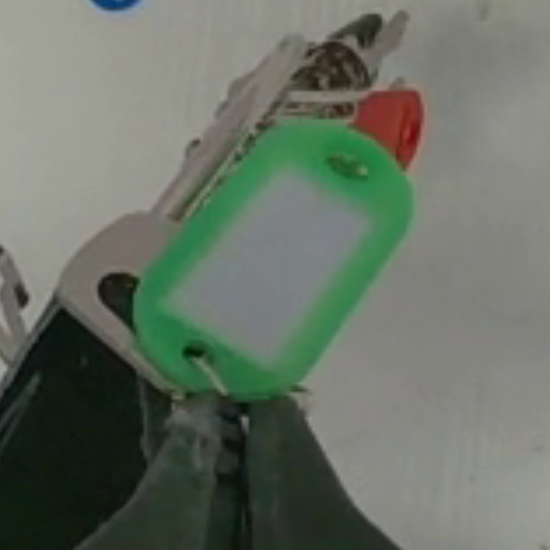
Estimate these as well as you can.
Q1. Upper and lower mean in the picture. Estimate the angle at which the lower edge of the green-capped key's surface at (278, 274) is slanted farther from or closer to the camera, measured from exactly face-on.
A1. 8 deg closer

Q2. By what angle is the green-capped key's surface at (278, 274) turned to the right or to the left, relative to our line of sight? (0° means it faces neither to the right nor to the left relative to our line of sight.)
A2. 19 deg right

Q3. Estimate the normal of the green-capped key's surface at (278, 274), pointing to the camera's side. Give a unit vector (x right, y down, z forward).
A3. [0.33, -0.13, -0.94]

